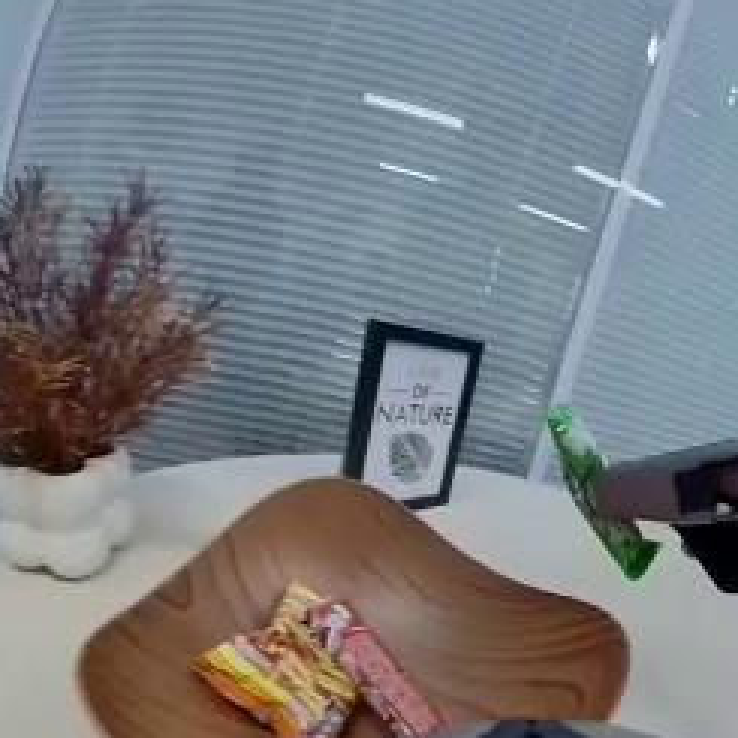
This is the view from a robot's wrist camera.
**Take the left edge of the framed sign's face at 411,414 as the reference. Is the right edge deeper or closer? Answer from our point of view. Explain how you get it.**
Normal (right, down, forward): [0.58, 0.21, -0.79]
Result: Deeper

